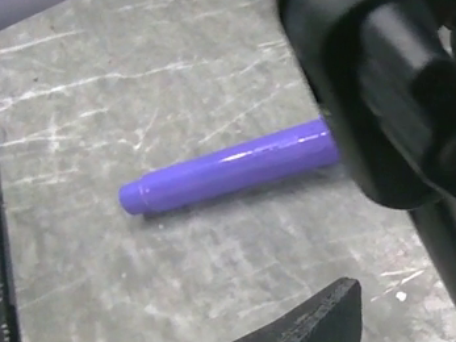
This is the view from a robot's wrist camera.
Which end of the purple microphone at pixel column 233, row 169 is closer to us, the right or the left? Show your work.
Ends: right column 333, row 138; left column 121, row 204
Axis, left to right (right, down, forward): [0.86, -0.30, -0.41]
Result: The right end.
